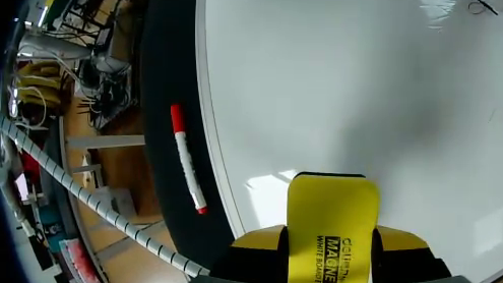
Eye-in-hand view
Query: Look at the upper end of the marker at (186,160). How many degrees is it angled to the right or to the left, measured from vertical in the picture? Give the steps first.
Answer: Ends: upper (174,104); lower (203,214)
Result: To the left by 15 degrees
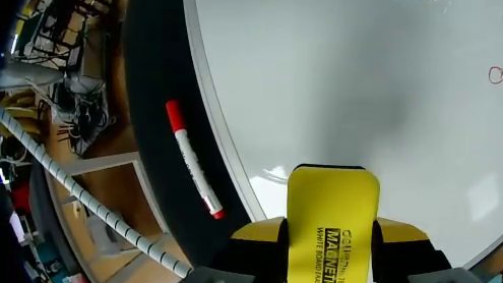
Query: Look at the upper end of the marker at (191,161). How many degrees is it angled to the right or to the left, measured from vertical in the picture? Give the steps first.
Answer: Ends: upper (169,100); lower (220,218)
Result: To the left by 23 degrees
